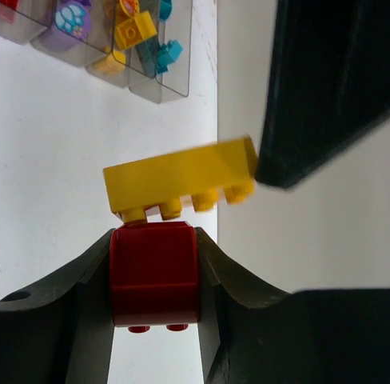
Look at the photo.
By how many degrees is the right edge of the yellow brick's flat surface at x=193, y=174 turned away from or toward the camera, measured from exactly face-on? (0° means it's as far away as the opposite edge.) 6° away from the camera
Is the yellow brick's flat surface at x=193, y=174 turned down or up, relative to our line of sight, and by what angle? 9° up
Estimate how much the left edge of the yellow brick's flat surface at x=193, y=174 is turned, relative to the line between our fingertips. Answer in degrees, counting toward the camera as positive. 2
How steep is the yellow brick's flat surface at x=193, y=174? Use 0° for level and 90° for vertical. 47°
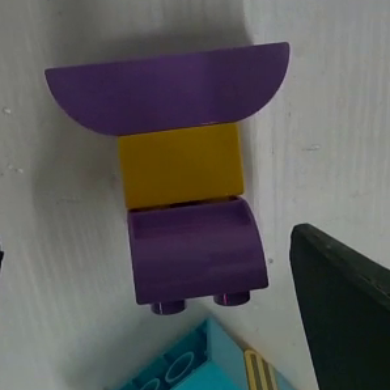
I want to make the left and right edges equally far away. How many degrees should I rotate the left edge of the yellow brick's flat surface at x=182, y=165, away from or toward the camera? turn it 6° away from the camera
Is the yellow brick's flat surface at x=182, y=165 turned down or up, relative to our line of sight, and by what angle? 5° down
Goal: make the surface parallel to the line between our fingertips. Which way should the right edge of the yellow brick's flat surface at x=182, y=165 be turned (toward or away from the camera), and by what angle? turn it 4° toward the camera
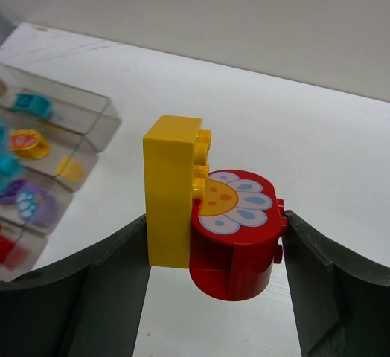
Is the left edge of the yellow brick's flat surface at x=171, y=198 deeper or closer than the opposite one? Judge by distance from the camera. deeper
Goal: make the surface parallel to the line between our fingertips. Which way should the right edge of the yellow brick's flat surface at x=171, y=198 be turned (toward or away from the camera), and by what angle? turn it 1° away from the camera
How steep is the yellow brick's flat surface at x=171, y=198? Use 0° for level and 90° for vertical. 48°
